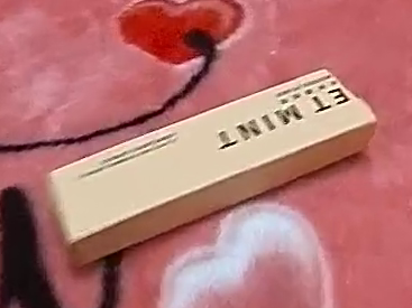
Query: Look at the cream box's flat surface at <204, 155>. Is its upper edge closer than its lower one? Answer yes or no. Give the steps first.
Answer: Normal (right, down, forward): (-0.14, -0.66, -0.74)
Result: no
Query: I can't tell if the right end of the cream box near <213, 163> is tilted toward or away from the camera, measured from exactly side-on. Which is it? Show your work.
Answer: Ends: right <368, 100>; left <57, 226>
Axis, left to right (right, down, forward): (0.92, -0.37, 0.15)
Result: away from the camera
